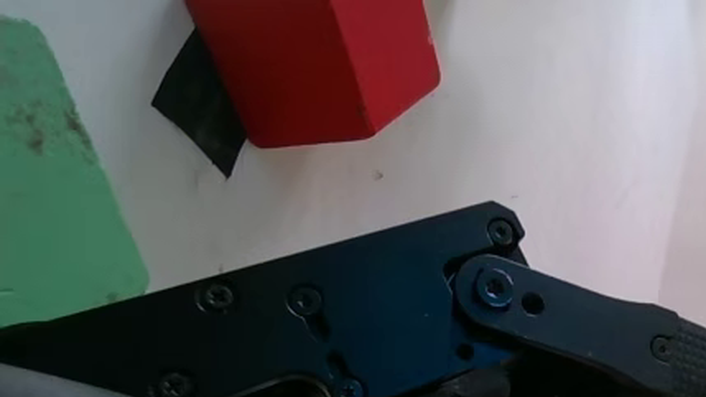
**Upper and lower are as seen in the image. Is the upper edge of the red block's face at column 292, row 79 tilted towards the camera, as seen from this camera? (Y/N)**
Y

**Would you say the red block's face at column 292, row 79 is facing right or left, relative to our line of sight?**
left

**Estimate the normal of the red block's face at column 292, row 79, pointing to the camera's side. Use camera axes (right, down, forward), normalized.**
[-0.53, 0.49, -0.69]

